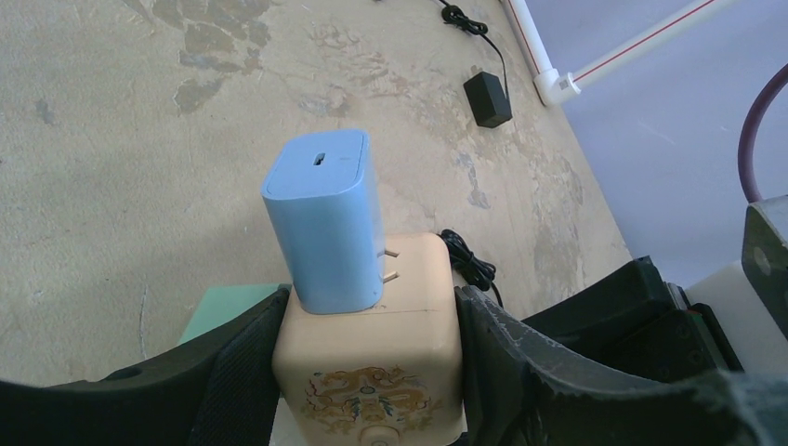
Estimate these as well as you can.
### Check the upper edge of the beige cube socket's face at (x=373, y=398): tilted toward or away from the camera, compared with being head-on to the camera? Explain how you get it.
Normal (right, down, forward): [-0.01, 0.48, -0.88]
Result: toward the camera

